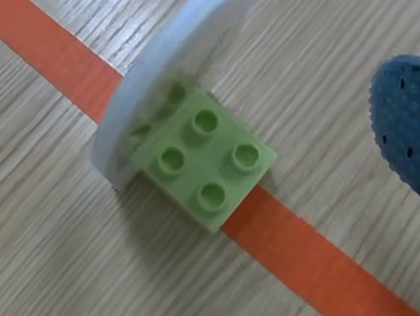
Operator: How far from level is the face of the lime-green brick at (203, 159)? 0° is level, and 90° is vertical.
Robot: 7°
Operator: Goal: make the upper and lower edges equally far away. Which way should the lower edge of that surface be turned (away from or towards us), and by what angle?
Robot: Turn it away from us by 5°
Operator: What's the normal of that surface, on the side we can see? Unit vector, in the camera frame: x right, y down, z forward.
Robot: x=0.08, y=-0.08, z=-0.99
